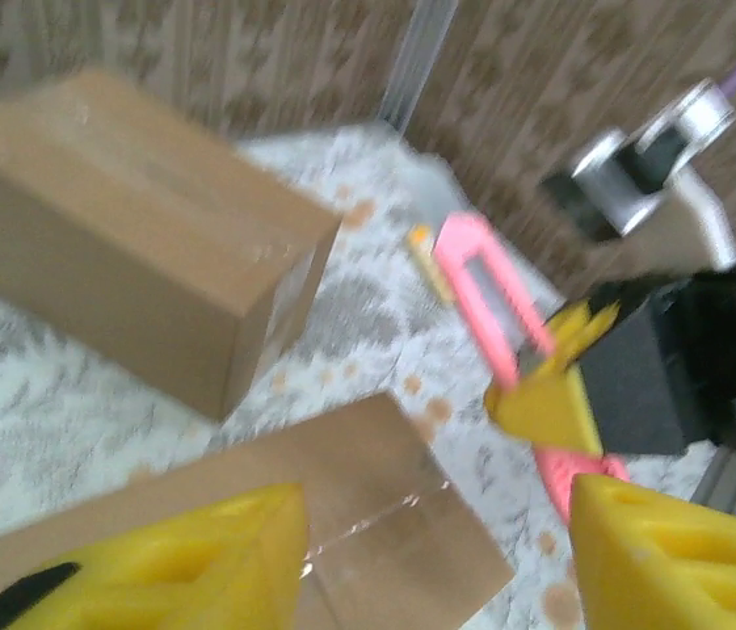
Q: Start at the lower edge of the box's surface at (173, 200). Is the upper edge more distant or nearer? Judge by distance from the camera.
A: More distant.
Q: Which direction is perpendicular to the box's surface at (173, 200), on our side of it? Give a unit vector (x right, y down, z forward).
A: [0.28, -0.59, -0.76]
